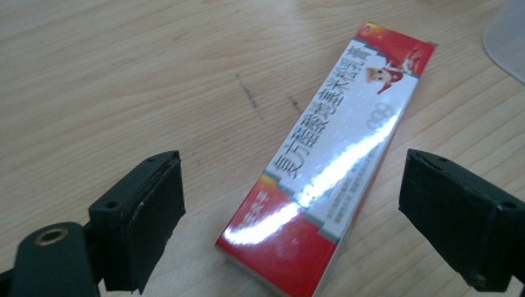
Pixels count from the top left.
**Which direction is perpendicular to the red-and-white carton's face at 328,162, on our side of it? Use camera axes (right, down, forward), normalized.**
[-0.05, -0.44, -0.90]

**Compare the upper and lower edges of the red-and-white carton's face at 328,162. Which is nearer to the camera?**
the lower edge

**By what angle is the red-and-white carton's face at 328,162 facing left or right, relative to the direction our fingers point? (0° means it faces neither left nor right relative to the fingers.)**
left by 5°

